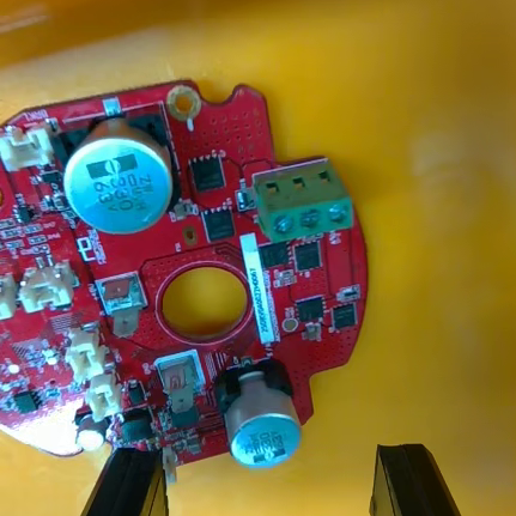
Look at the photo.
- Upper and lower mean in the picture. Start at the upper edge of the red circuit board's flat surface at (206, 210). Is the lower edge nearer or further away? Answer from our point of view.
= Further away
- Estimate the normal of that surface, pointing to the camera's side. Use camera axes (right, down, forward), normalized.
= (0.17, 0.43, -0.89)
